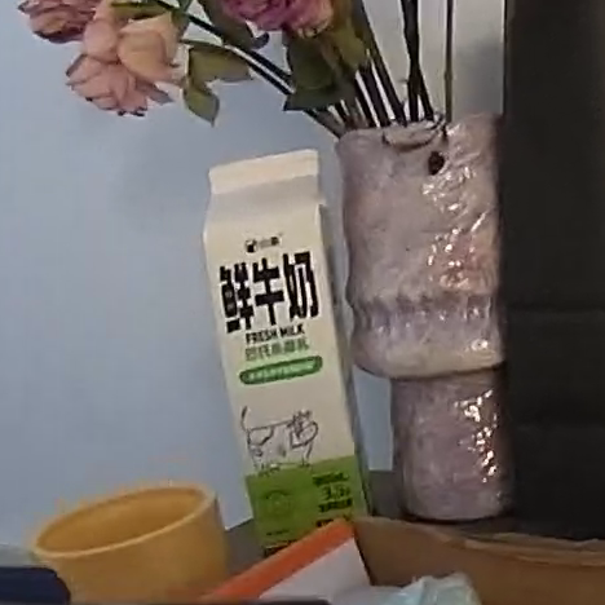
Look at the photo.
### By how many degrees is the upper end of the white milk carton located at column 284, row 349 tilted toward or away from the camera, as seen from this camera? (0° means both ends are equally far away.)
5° toward the camera

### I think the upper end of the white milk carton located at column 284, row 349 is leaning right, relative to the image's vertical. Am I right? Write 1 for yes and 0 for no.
0

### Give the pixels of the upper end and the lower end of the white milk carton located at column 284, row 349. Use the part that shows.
column 259, row 157 and column 320, row 540

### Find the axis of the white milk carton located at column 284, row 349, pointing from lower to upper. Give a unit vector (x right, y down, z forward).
[-0.17, -0.99, -0.04]

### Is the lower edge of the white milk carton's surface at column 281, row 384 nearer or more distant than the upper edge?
more distant

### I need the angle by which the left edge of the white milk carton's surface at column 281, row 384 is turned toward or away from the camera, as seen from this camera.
8° away from the camera

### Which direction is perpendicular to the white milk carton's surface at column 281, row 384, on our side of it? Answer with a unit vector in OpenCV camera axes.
[-0.12, 0.08, -0.99]

